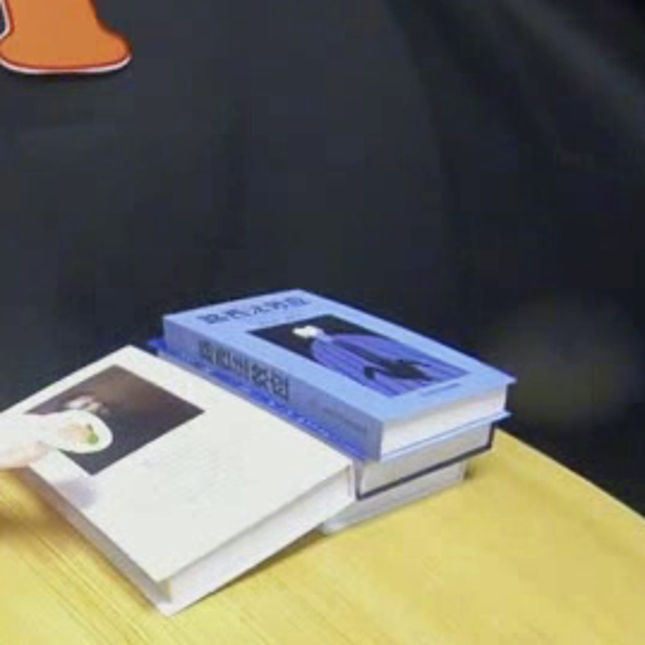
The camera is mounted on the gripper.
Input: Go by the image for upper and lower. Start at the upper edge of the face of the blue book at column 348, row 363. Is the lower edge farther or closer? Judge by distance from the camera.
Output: Closer.
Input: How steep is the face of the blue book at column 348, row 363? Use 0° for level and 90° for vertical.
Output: 1°.
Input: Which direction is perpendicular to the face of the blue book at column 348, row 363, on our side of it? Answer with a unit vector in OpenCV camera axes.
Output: x=0.04, y=-0.94, z=-0.34
